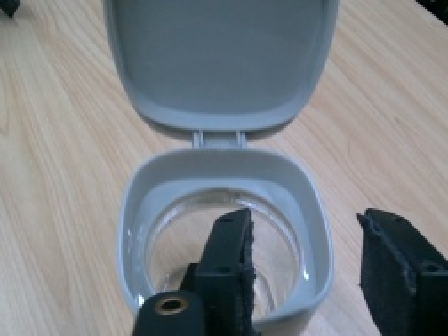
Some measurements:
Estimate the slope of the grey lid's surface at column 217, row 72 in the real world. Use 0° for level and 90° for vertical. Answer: 73°
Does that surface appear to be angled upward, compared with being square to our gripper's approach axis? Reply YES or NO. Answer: NO
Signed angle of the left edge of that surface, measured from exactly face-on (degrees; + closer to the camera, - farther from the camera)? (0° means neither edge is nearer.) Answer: 1
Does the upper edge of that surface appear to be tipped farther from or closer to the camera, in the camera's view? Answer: Closer to the camera
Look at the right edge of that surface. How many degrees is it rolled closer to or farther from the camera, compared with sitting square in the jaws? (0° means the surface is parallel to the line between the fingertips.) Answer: Farther from the camera by 8°
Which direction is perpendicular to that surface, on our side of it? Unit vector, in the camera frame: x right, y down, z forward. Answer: [0.03, 0.55, -0.84]
